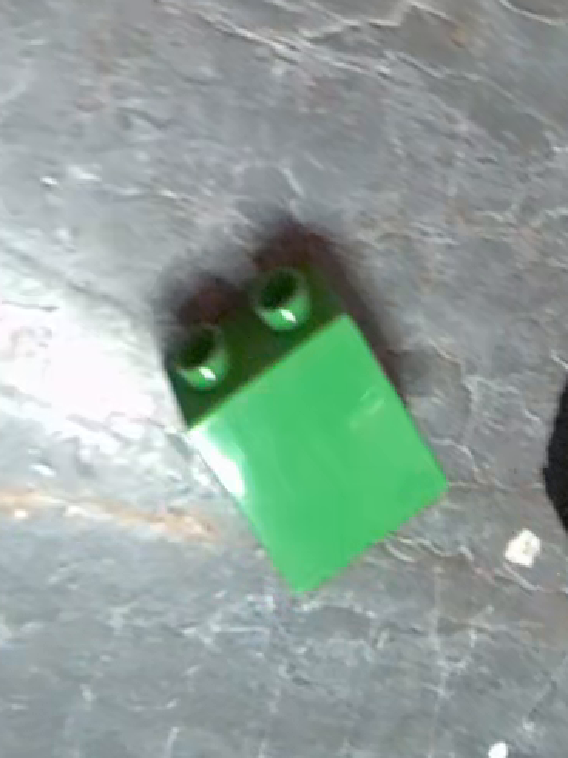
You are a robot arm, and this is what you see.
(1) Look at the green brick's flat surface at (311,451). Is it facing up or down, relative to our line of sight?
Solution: down
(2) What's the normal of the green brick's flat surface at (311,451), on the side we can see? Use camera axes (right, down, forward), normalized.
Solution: x=0.33, y=0.55, z=-0.77
